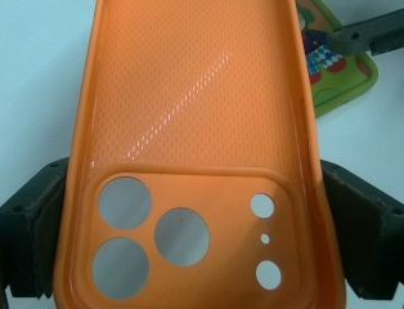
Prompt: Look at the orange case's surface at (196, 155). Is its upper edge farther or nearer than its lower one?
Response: farther

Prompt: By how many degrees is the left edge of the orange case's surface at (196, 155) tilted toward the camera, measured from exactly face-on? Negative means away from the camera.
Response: 7

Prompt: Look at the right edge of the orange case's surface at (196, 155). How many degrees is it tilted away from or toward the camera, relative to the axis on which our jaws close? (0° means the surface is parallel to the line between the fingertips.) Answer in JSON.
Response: {"direction": "away", "degrees": 1}

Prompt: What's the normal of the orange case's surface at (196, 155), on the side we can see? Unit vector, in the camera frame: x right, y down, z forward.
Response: [0.14, -0.37, -0.92]

